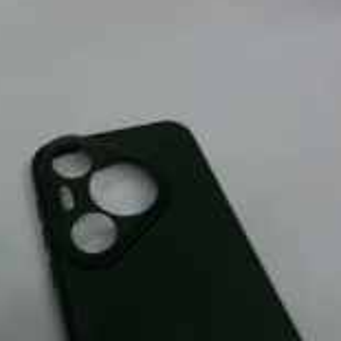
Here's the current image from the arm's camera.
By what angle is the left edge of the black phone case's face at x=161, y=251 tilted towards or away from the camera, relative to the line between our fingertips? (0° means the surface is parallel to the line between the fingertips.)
2° towards
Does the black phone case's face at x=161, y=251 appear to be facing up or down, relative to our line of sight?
up
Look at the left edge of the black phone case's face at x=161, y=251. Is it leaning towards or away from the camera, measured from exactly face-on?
towards
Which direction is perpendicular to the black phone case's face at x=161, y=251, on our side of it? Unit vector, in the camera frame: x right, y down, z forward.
x=0.15, y=-0.58, z=-0.80
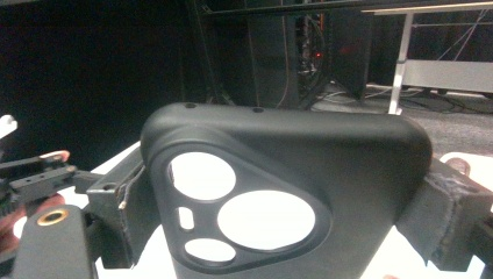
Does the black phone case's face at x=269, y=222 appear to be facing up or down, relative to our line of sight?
down
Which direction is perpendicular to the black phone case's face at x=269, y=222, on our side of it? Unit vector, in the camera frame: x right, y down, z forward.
x=-0.05, y=0.46, z=-0.89
